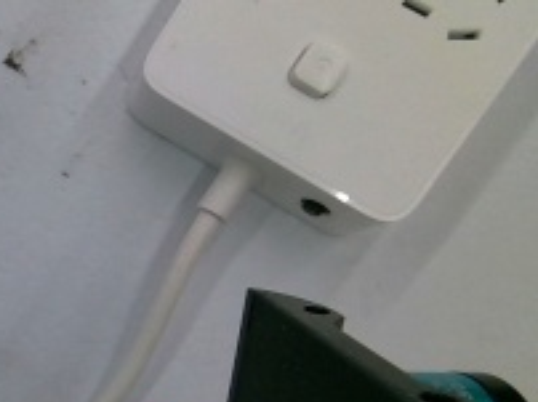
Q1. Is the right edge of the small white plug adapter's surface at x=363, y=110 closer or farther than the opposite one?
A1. Farther

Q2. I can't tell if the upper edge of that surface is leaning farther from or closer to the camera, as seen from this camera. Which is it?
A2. Farther

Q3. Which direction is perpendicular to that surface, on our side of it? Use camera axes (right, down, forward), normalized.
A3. x=0.33, y=-0.16, z=-0.93

